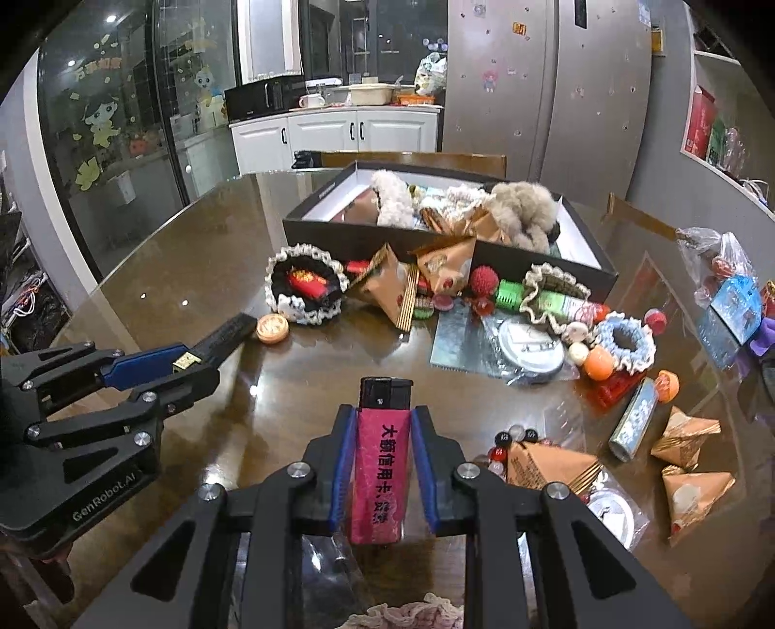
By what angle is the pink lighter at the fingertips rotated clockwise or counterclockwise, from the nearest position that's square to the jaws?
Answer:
clockwise by 4 deg
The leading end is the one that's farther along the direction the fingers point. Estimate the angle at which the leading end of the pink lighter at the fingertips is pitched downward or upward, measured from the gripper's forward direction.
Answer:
upward by 71 deg
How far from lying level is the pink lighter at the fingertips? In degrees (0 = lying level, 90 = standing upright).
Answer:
38 deg
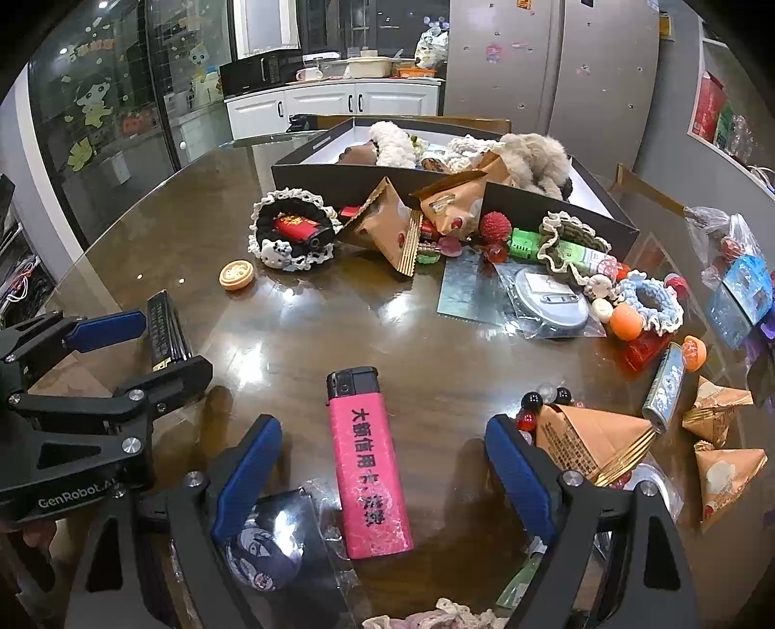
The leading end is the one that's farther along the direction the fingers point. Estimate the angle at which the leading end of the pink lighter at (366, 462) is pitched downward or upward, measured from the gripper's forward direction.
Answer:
upward by 38 deg
